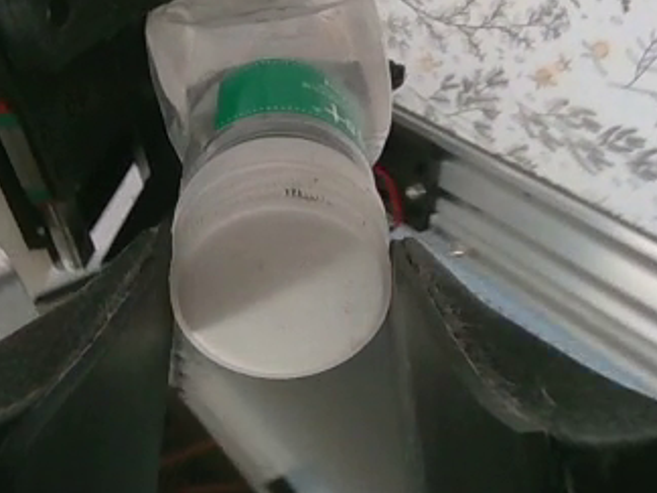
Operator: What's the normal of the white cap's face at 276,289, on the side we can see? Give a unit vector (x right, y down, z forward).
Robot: [0.05, 0.55, -0.83]
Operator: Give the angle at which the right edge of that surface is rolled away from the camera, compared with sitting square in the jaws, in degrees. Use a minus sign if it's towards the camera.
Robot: 1
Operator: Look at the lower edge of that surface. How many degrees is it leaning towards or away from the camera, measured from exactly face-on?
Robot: 36° away from the camera
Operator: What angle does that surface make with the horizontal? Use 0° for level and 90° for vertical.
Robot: 55°
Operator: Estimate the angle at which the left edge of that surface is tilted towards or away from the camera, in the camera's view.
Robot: 0°
